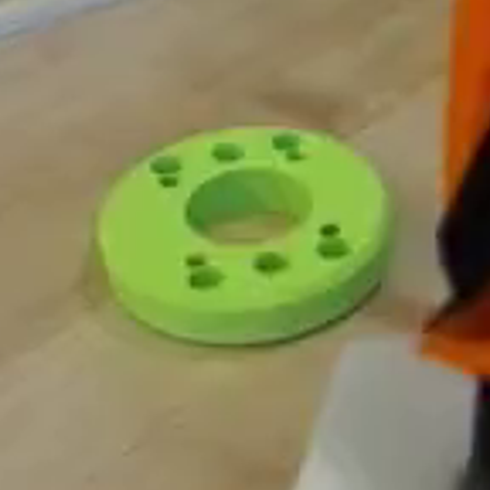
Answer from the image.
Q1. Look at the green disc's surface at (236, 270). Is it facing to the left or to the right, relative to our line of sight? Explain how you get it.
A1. Normal (right, down, forward): x=-0.11, y=-0.73, z=-0.68
Result: Left.

